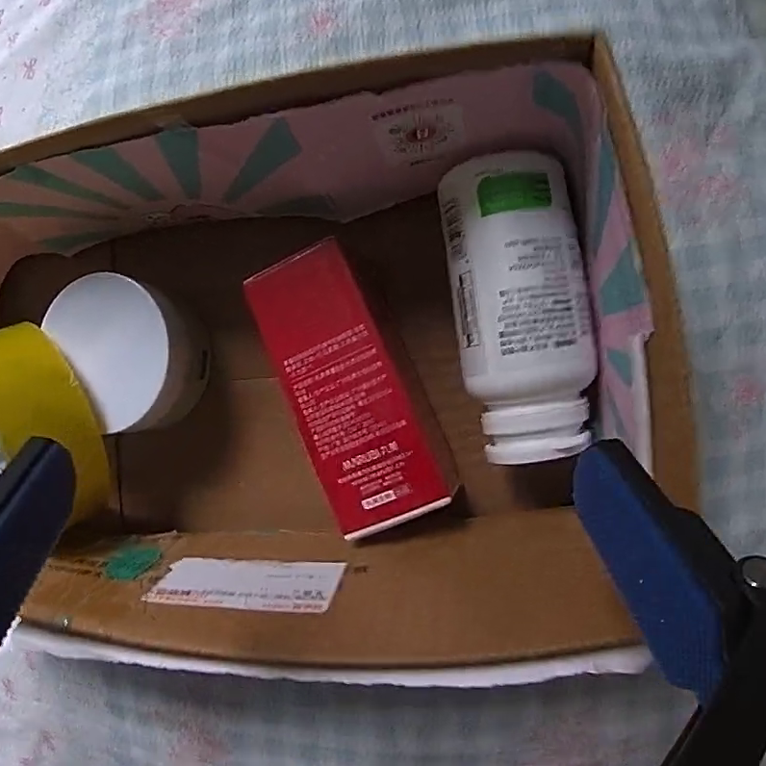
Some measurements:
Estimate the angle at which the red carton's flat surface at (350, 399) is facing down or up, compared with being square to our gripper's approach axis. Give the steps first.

Normal (right, down, forward): x=-0.23, y=0.00, z=-0.97
Fingers: x=-0.10, y=-0.42, z=0.90
Result: up by 25 degrees

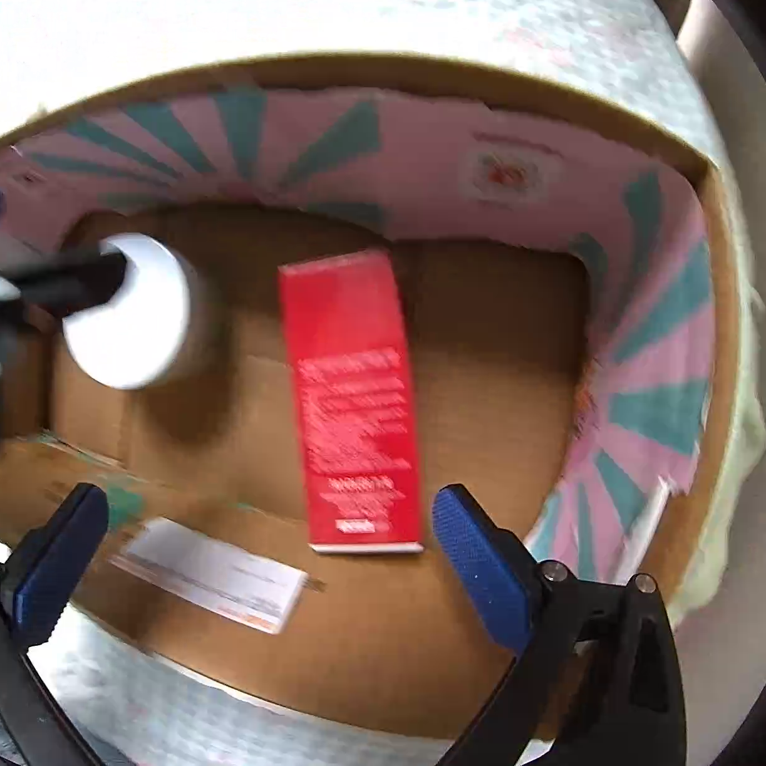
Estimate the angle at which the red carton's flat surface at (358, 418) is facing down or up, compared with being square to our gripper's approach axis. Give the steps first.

Normal (right, down, forward): x=-0.04, y=0.04, z=-1.00
Fingers: x=-0.29, y=-0.26, z=0.92
Result: up by 13 degrees

